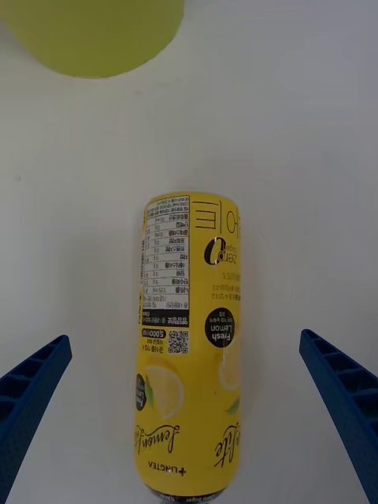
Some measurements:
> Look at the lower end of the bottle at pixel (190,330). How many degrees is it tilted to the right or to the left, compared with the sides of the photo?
Left by 1°
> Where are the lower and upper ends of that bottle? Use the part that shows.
(188,502) and (192,192)
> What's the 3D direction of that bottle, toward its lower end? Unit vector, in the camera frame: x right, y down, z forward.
(-0.01, 0.99, -0.16)
